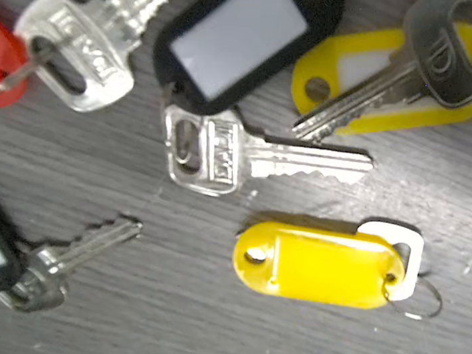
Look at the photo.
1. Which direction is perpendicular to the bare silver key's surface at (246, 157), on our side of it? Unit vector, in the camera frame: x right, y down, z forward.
x=-0.18, y=0.49, z=-0.85
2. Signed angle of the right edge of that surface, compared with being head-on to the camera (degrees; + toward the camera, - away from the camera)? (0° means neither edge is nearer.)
10
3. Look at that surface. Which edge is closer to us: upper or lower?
the upper edge
